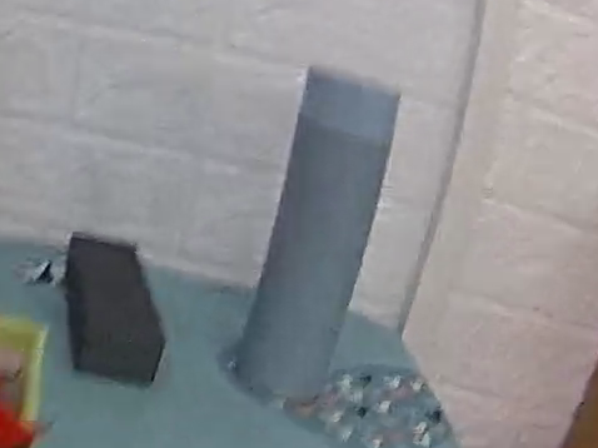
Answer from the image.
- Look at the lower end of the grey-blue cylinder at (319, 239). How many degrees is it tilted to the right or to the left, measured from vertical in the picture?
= 13 degrees to the left
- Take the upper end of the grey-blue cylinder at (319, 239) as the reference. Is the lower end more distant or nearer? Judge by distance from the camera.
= More distant
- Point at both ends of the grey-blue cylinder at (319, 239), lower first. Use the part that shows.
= (274, 399) and (351, 77)
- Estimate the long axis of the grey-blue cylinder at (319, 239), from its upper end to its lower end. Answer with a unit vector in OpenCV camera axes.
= (-0.24, 0.94, 0.23)
